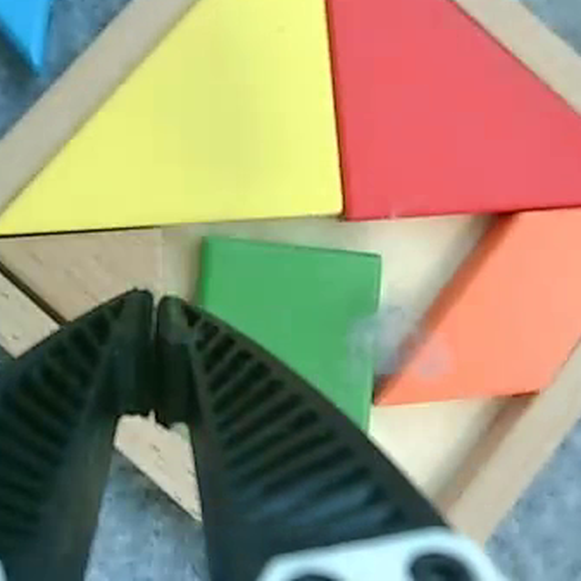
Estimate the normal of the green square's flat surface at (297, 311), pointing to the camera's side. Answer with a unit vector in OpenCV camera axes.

(0.23, 0.04, -0.97)

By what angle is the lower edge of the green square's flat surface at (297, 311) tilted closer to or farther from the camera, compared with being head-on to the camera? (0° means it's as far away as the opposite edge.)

farther by 4°

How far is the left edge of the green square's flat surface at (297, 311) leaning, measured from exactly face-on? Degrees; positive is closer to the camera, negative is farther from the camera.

14

